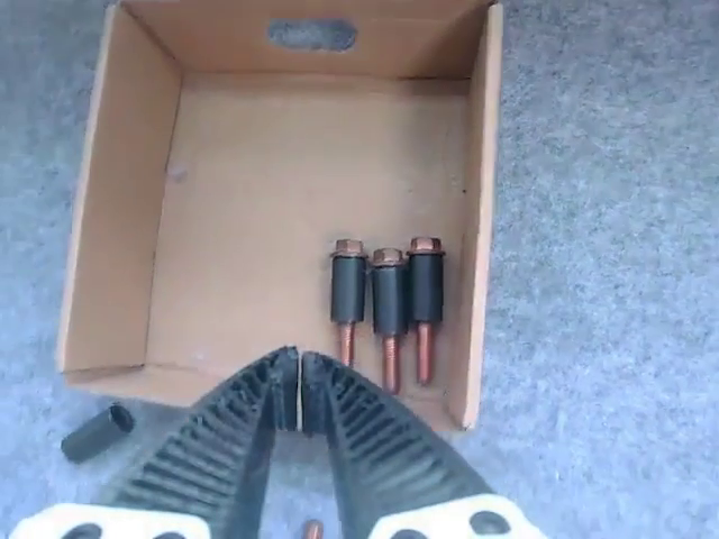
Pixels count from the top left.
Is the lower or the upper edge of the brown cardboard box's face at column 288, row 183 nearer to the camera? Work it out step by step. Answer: Normal (right, down, forward): x=-0.15, y=-0.11, z=-0.98
Result: Lower.
